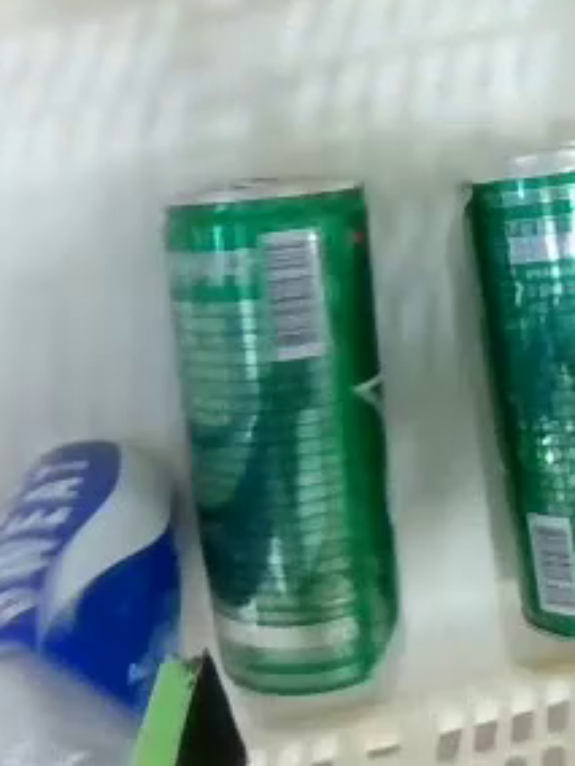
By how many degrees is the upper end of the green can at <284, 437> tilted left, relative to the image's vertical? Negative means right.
7
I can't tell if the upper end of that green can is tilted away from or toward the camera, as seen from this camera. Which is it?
Toward
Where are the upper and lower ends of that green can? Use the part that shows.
<255, 180> and <321, 693>
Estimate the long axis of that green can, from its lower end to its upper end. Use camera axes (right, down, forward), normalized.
[-0.12, -0.97, -0.20]
